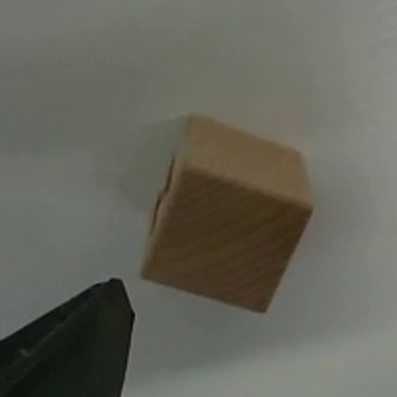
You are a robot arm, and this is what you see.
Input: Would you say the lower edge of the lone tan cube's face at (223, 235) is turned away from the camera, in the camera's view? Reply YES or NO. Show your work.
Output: Normal (right, down, forward): x=-0.05, y=0.44, z=-0.90
Result: YES
